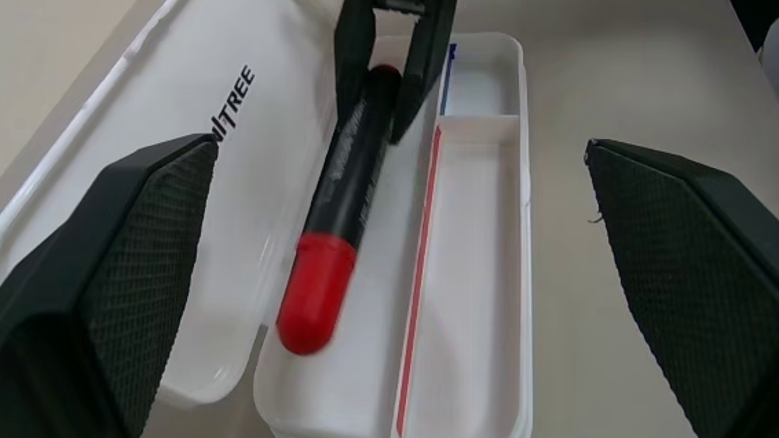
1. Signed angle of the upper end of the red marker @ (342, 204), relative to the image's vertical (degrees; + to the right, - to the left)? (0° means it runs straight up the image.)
18
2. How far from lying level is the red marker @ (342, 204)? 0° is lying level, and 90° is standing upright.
0°
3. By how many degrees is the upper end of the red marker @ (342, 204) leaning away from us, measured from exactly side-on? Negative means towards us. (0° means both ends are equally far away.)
37
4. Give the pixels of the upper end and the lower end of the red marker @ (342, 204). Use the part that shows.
(388, 66) and (293, 352)
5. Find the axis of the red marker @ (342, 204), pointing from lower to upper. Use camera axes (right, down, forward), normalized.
(0.21, -0.80, 0.56)
